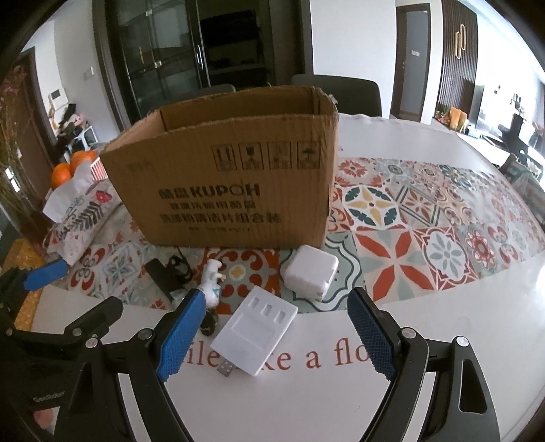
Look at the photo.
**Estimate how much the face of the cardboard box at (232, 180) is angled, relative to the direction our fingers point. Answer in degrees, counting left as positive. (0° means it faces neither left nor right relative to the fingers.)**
6

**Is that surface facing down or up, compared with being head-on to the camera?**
down

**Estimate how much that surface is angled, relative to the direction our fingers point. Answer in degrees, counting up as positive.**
-34

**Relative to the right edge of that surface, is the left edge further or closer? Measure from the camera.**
further

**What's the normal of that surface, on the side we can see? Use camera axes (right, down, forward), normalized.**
x=-0.10, y=0.71, z=-0.70

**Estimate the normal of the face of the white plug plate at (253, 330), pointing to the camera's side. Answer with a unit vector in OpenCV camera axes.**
x=-0.06, y=-0.68, z=-0.74

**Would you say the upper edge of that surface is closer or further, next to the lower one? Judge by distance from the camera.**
further

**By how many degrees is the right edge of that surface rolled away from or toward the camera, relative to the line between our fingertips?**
toward by 3 degrees

